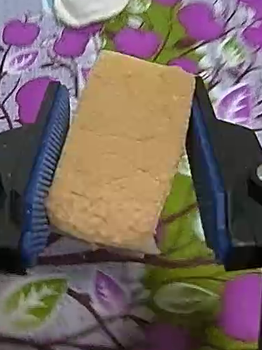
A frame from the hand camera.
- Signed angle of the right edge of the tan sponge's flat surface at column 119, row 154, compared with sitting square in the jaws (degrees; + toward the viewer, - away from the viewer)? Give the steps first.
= Normal (right, down, forward): (0.05, -0.33, -0.94)
Line between the fingertips: (1.00, 0.00, 0.02)
Result: -2
